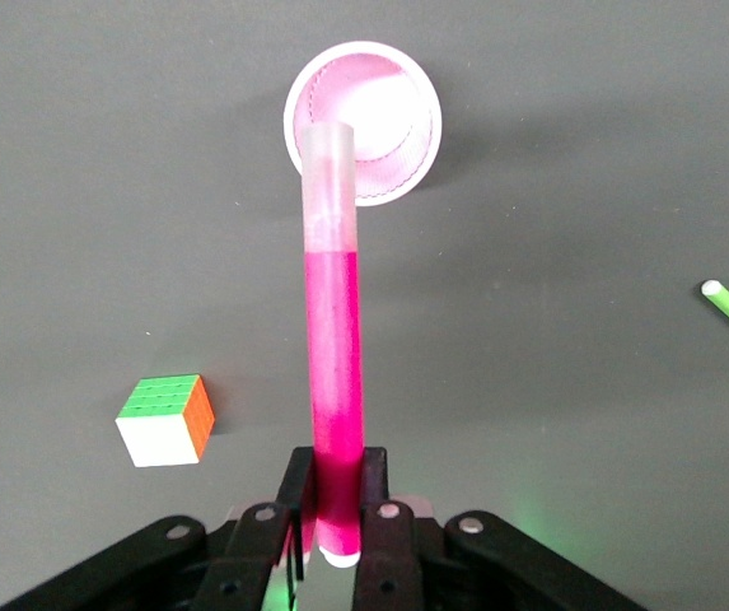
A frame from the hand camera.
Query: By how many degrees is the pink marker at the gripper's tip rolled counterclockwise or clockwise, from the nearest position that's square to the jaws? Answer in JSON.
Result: {"direction": "counterclockwise", "degrees": 1}
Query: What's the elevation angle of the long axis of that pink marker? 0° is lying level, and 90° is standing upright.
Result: 24 deg
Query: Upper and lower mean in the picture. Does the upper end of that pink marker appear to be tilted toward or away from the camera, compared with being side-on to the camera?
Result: toward
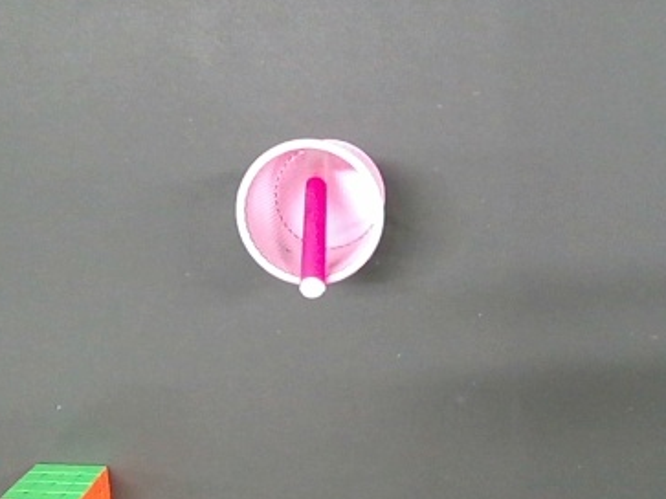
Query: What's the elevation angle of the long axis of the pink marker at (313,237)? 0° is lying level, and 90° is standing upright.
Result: 52 deg
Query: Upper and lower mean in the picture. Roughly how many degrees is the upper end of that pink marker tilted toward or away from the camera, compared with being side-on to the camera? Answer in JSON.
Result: {"direction": "away", "degrees": 43}
